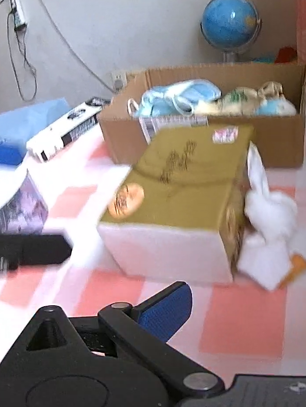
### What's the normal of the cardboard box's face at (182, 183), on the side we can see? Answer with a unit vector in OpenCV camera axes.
[-0.29, -0.72, -0.64]

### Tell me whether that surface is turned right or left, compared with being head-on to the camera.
left

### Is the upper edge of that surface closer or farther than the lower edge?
farther

